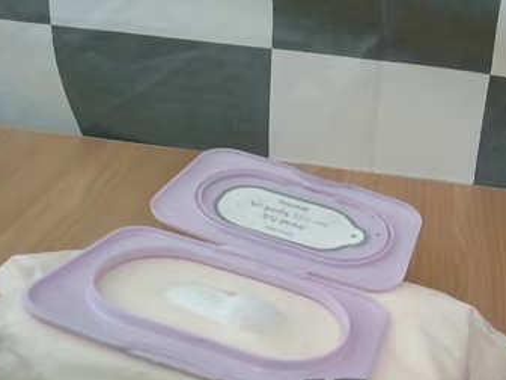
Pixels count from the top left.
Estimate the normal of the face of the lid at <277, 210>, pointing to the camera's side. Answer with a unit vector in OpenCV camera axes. (-0.01, -0.88, -0.48)
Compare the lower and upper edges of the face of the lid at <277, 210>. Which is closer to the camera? Lower
